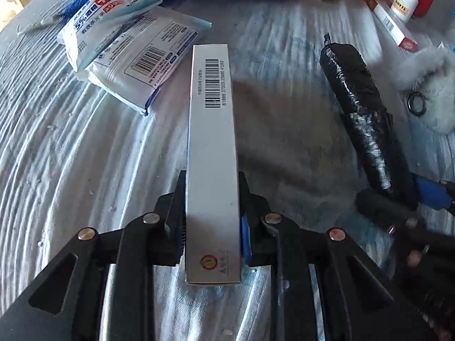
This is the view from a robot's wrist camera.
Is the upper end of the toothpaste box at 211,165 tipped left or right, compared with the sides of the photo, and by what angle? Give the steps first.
Ends: upper 210,44; lower 211,285
Result: 0 degrees

